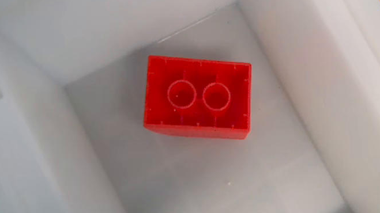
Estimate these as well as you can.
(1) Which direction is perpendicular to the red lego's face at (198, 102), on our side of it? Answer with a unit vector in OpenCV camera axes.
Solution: [-0.07, -0.19, -0.98]
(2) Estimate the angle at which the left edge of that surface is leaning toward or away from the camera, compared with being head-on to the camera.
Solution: 3° away
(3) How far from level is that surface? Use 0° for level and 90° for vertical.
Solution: 0°
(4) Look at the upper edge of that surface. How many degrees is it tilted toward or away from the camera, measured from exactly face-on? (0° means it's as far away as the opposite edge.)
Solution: 11° away
